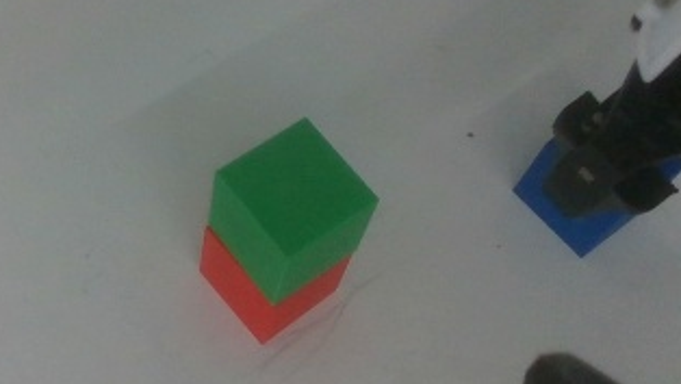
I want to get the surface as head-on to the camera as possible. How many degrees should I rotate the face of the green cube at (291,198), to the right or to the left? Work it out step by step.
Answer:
Normal (right, down, forward): (0.18, -0.47, -0.87)
Result: turn it to the left by 9°
